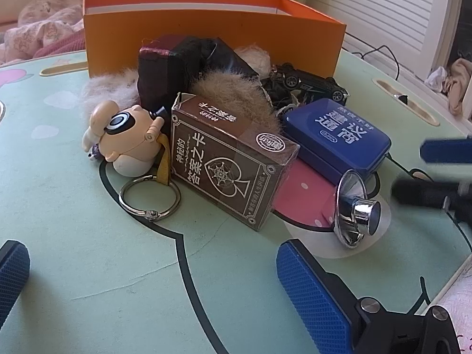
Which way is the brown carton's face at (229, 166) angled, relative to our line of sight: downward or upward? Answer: down
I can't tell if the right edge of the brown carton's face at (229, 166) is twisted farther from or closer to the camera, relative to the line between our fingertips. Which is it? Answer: closer
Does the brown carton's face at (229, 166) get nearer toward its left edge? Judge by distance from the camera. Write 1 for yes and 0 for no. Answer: 0
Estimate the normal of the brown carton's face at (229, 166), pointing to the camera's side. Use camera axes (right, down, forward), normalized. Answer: (-0.47, 0.48, -0.74)
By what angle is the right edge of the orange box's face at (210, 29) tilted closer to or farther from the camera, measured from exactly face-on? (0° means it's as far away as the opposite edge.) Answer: 23 degrees farther
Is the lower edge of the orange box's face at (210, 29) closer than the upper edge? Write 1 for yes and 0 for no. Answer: 0
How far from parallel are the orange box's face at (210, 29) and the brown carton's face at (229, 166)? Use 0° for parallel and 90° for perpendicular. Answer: 55 degrees
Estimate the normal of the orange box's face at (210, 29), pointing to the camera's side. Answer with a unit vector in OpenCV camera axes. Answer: (0.40, 0.72, -0.56)
